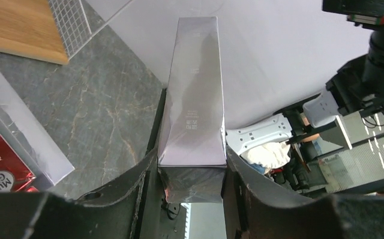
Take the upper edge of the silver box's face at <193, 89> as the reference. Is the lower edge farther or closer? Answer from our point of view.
Closer
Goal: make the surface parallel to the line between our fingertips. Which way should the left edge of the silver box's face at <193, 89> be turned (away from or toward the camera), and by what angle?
Turn it 4° toward the camera
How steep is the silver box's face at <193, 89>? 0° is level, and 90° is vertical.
58°
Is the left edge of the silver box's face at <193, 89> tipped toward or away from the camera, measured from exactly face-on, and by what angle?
7° away
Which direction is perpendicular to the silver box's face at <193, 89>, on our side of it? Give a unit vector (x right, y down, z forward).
(-0.08, -0.67, -0.74)
